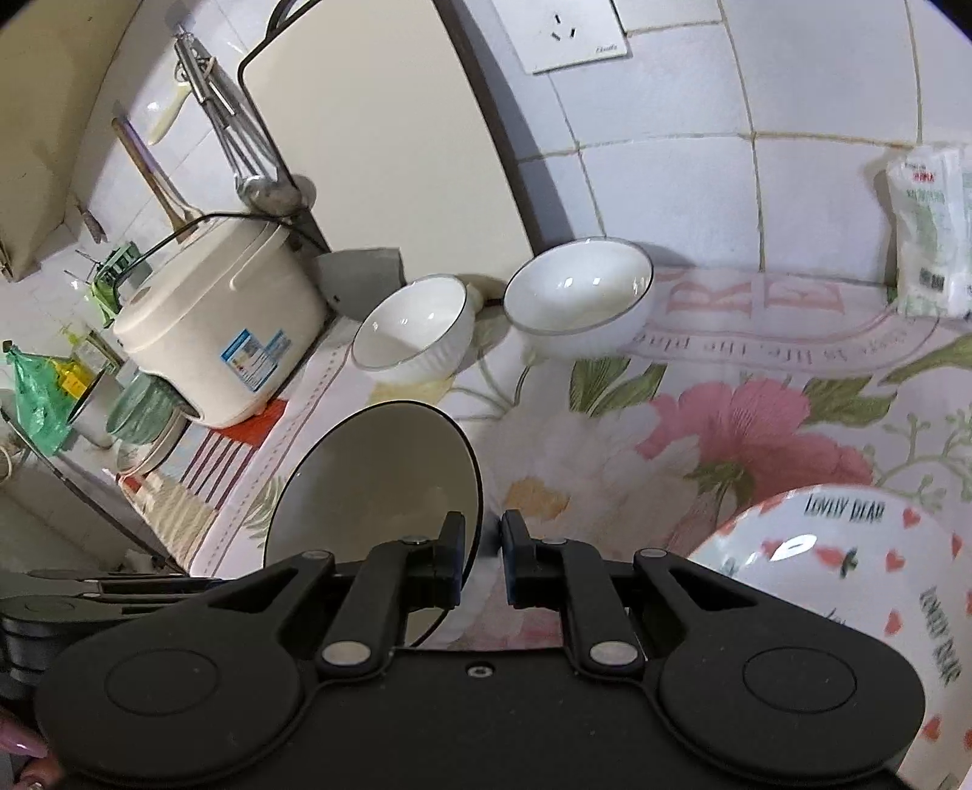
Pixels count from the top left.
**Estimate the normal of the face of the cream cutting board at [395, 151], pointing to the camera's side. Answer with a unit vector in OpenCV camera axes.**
(-0.46, 0.67, -0.58)

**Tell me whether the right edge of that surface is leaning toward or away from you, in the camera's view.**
Toward me

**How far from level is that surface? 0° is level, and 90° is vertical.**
82°

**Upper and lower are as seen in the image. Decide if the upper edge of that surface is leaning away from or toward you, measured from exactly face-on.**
Toward me

